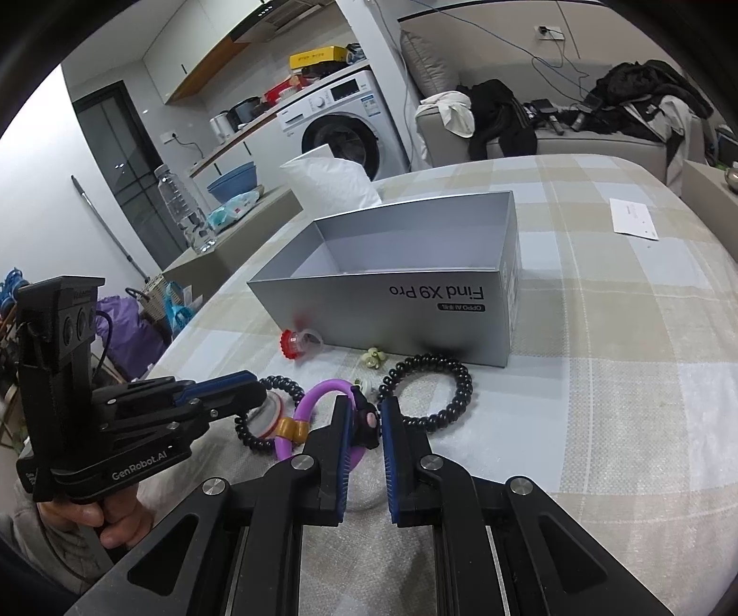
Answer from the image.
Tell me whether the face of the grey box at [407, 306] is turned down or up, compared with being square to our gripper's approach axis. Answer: down
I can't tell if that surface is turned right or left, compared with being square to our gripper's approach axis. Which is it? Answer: left
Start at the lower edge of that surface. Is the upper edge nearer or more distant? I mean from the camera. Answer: nearer
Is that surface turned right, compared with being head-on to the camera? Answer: nope
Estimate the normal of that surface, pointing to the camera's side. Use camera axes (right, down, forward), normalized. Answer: (-0.44, 0.66, -0.60)
